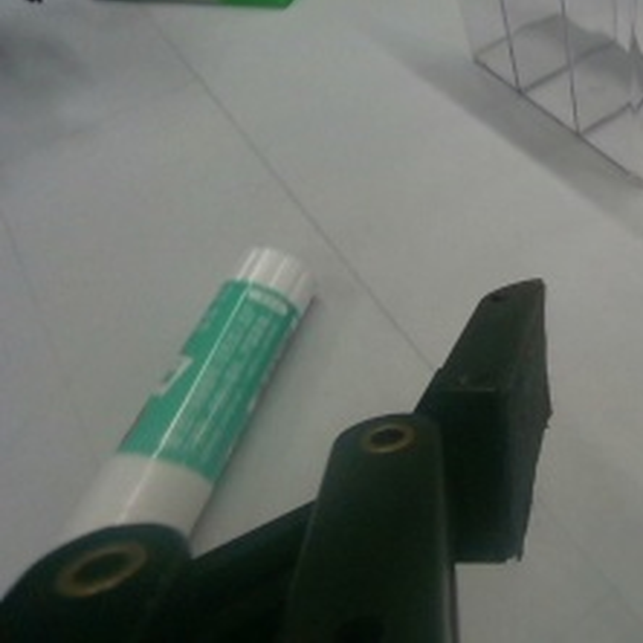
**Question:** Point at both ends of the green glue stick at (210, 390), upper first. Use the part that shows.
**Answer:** (285, 254) and (122, 550)

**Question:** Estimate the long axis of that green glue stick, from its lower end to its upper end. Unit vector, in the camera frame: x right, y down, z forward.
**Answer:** [0.35, -0.83, 0.44]

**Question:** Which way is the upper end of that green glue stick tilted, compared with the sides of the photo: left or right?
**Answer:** Right

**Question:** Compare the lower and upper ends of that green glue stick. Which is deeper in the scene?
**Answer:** Upper

